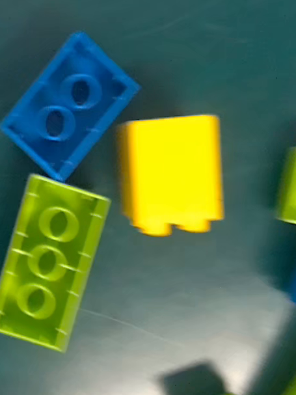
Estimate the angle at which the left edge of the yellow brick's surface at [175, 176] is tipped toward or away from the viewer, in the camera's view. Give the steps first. Normal (right, down, forward): x=0.21, y=0.13, z=-0.97
Result: 16° toward.
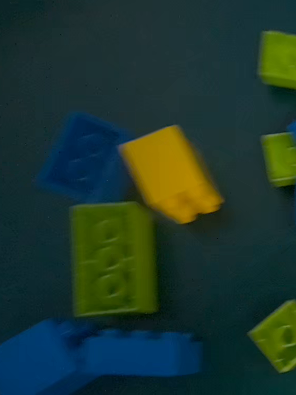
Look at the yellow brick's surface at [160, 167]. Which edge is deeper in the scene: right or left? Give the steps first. Normal (right, down, forward): x=-0.42, y=-0.30, z=-0.86
Result: Left.
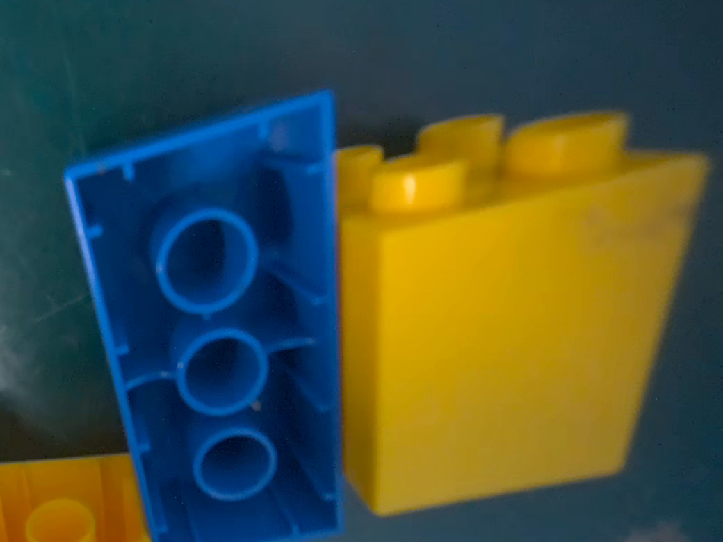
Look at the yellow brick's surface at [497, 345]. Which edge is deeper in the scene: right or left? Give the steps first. Normal (right, down, forward): x=0.49, y=0.26, z=-0.83
Result: Right.
